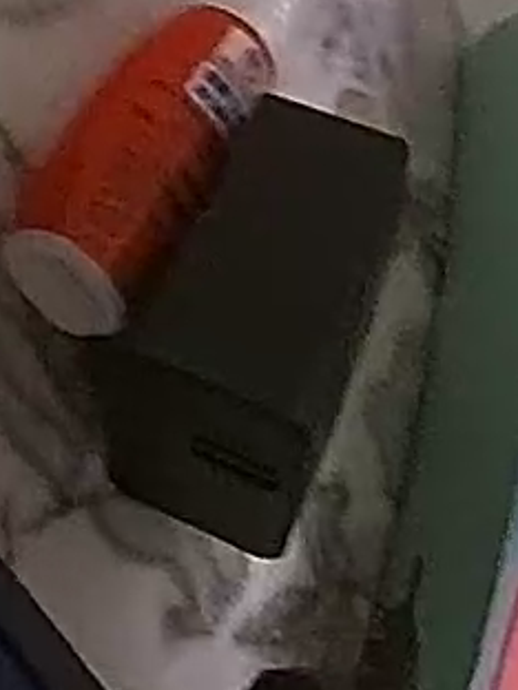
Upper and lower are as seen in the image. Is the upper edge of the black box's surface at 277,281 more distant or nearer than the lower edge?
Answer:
More distant.
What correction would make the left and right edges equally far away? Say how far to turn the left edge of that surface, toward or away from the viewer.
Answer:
Turn it 8° away from the viewer.
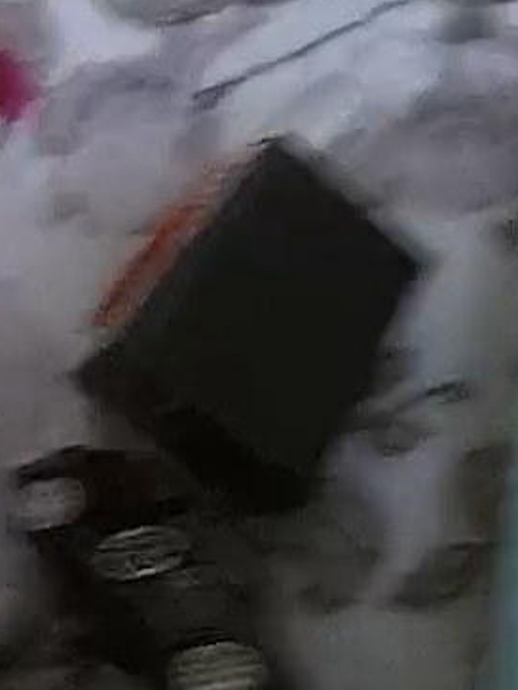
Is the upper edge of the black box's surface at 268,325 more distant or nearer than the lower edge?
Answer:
More distant.
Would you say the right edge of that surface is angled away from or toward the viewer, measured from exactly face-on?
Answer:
Away.
